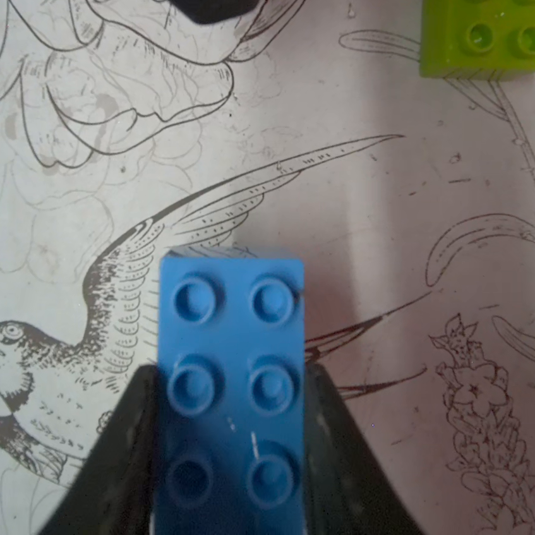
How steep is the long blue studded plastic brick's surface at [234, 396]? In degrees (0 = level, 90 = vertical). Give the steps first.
Normal (right, down, forward): [0.11, 0.02, -0.99]
Up: [0.10, 0.23, -0.97]
Result: 12°.
